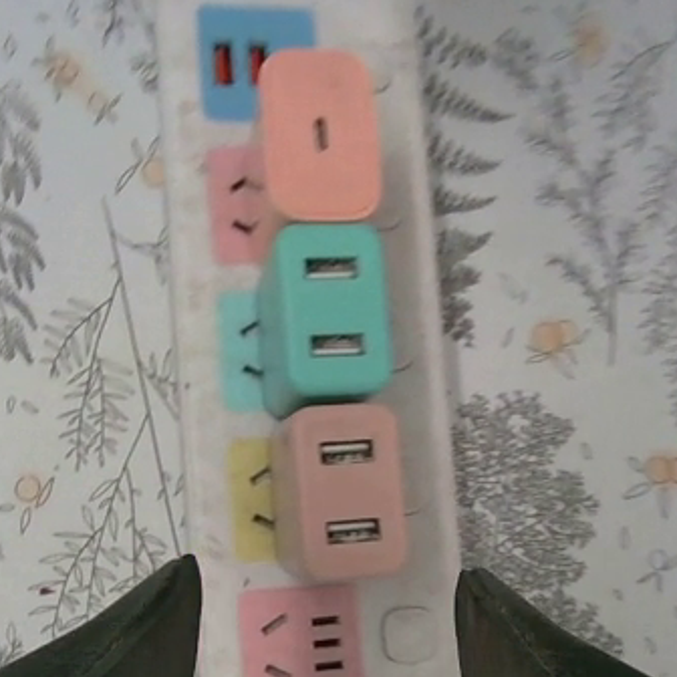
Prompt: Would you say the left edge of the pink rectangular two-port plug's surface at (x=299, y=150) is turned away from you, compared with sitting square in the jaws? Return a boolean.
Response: false

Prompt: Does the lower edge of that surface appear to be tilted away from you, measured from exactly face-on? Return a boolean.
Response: false

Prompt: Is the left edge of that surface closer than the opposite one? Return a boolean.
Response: true

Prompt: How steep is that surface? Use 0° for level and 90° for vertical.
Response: 1°

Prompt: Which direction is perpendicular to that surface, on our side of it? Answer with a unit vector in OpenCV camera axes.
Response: x=0.18, y=-0.25, z=-0.95

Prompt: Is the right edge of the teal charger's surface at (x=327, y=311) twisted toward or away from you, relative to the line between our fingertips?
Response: away

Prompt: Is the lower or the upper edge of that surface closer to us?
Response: lower

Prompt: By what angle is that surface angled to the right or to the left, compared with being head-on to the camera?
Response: 9° right

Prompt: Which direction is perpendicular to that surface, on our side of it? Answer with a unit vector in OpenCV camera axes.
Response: x=0.16, y=-0.23, z=-0.96

